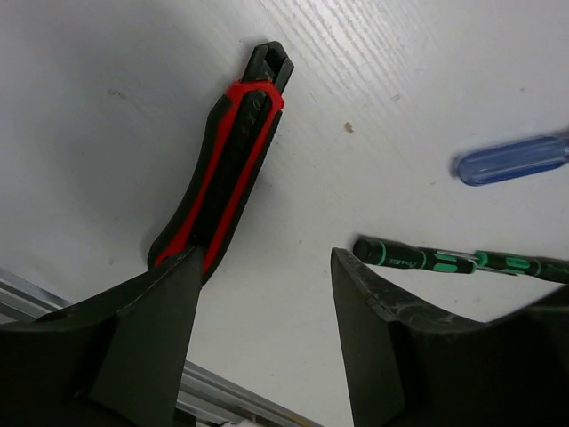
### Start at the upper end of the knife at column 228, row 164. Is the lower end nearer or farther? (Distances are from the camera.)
Farther.

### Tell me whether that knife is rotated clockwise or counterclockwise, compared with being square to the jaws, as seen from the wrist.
Clockwise.

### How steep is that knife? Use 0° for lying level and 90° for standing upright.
1°.

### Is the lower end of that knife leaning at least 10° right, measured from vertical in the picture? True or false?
False.

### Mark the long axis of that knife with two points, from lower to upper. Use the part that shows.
column 179, row 279 and column 280, row 44

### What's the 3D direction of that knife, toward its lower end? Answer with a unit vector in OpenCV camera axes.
[-0.44, 0.81, 0.39]

